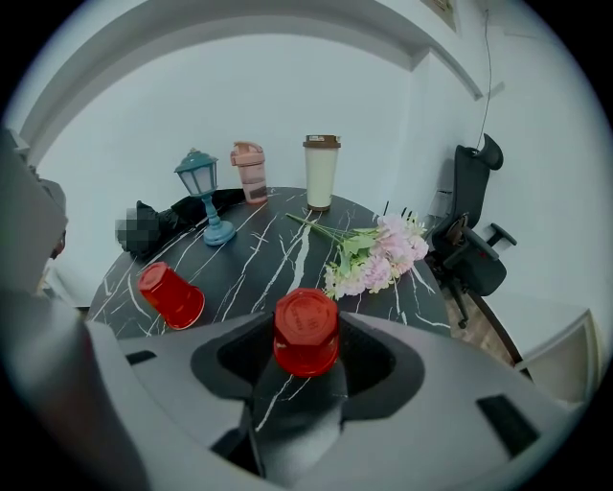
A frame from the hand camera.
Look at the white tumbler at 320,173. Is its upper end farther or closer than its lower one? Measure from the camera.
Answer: Closer.
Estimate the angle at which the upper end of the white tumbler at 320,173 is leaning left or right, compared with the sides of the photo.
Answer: Right by 3 deg.
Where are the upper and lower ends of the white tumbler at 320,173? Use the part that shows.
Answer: 322,134 and 318,210
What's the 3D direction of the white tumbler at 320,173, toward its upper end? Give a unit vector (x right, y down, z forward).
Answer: (0.01, -0.69, -0.72)
